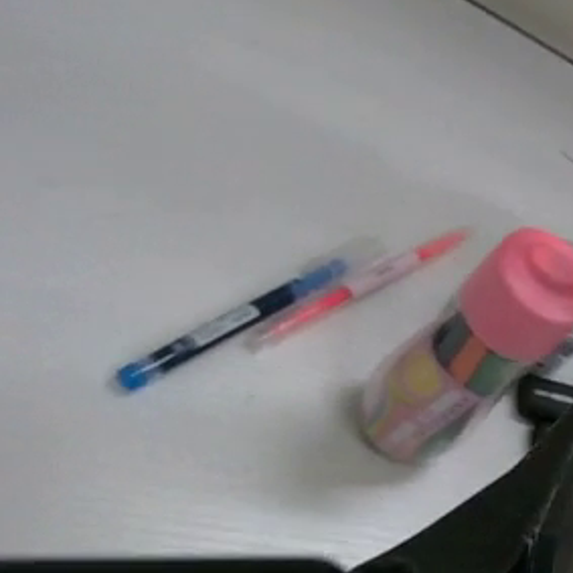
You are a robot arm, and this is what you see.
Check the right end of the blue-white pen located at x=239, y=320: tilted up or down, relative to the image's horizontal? up
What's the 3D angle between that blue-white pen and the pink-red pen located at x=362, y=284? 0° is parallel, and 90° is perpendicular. 3°
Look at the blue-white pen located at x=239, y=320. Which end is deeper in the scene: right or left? the right end
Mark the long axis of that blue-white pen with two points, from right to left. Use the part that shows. x=348, y=262 and x=117, y=384
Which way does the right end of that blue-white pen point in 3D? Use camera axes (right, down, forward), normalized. [0.69, -0.39, 0.61]
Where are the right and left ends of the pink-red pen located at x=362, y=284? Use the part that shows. x=466, y=231 and x=250, y=342
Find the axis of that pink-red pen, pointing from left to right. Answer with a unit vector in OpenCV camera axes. [0.72, -0.37, 0.58]
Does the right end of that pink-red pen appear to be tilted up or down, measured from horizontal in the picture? up
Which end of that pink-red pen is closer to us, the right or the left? the left end
